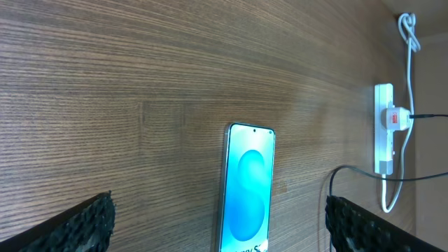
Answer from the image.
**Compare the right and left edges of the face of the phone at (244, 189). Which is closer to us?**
The left edge.

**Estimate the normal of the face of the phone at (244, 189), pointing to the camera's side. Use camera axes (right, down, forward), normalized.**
[0.61, -0.01, -0.79]

